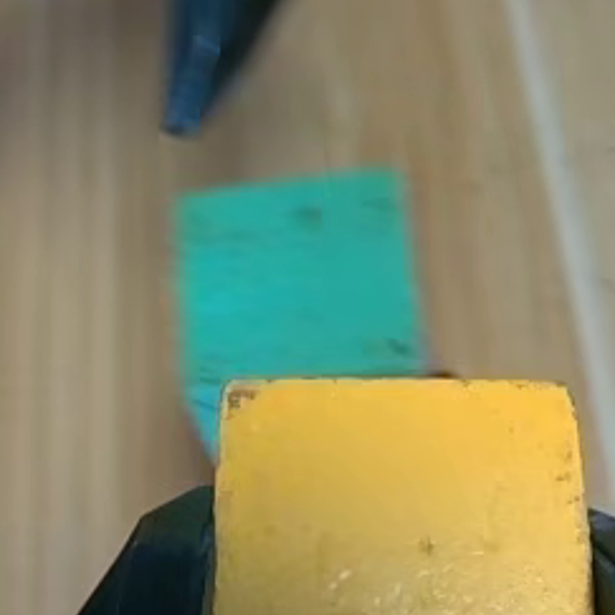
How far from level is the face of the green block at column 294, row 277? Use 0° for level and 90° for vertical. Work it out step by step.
Normal (right, down, forward): x=-0.14, y=-0.53, z=-0.83
Up: x=-0.12, y=-0.54, z=-0.84
Result: 1 degree
